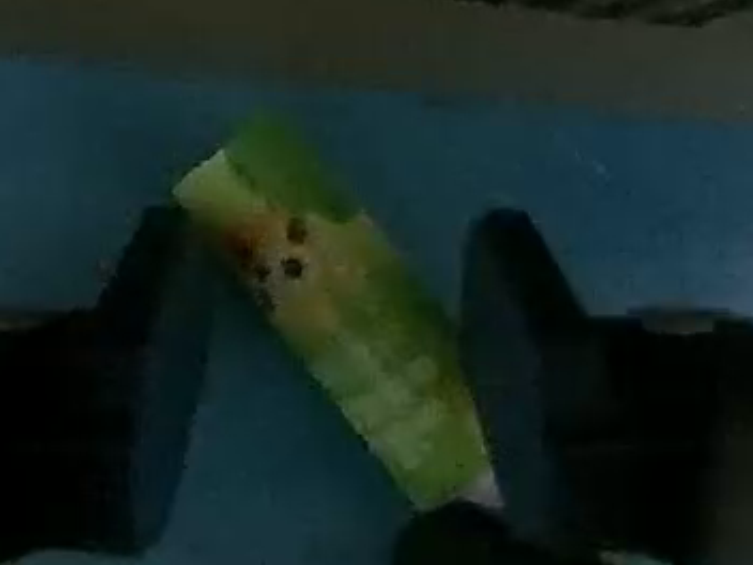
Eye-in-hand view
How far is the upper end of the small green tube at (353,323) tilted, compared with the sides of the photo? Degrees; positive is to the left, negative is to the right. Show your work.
Ends: upper (226,136); lower (482,508)
Result: 34
